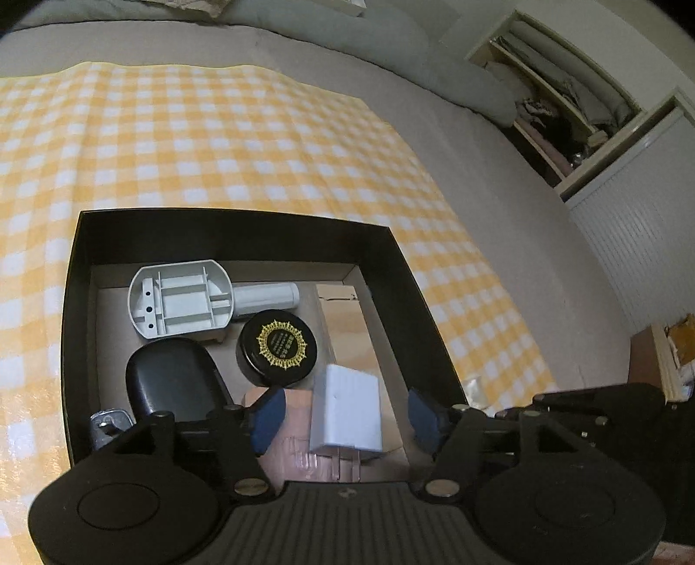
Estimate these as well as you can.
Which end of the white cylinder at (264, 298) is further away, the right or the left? right
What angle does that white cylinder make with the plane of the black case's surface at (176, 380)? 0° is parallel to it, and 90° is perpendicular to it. 1°
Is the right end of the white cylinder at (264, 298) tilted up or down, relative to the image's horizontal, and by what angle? up by 7°
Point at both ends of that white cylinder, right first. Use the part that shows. (299, 294) and (230, 302)
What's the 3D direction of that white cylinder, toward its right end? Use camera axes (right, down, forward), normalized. x=0.81, y=-0.07, z=0.58
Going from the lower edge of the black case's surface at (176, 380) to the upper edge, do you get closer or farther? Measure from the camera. farther
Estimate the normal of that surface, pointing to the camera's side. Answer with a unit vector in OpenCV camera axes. x=0.46, y=-0.55, z=-0.70
